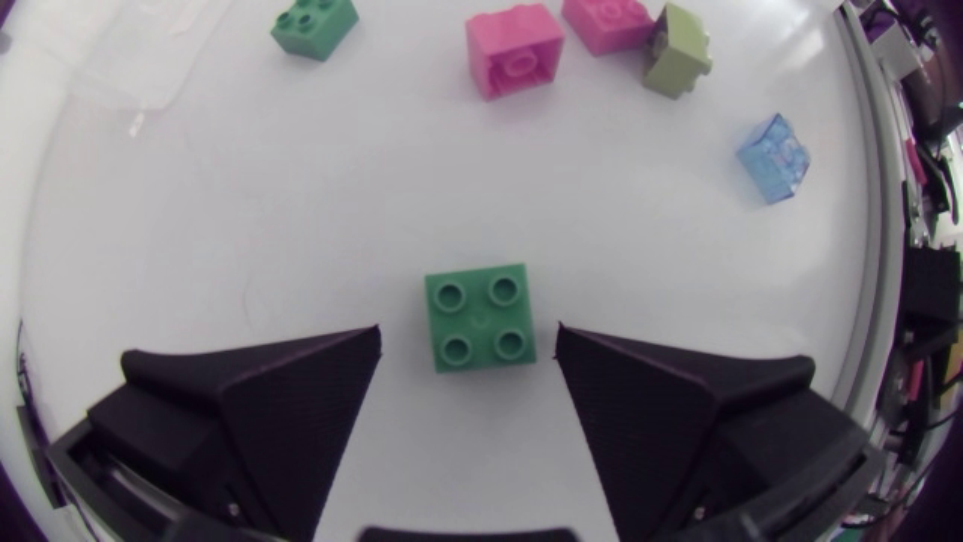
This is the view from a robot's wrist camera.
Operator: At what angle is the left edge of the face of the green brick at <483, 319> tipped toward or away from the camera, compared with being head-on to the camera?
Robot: Away from the camera by 1 deg
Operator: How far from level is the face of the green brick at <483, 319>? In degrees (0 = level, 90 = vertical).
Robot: 1 deg
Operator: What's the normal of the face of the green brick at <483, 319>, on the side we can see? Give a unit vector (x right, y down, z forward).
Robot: x=-0.02, y=-0.03, z=-1.00
